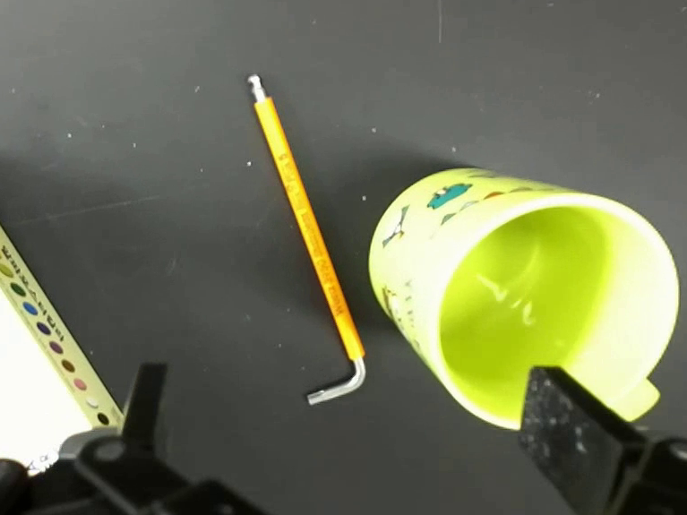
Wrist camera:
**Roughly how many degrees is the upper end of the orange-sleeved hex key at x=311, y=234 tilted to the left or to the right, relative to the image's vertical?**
to the left by 20 degrees

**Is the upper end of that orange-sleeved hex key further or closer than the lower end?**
closer

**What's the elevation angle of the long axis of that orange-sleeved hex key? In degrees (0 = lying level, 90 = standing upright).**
0 degrees

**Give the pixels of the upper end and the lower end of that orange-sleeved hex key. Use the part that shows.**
x=252, y=75 and x=368, y=388

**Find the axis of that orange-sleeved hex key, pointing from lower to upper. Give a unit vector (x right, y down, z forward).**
(-0.32, -0.90, -0.29)

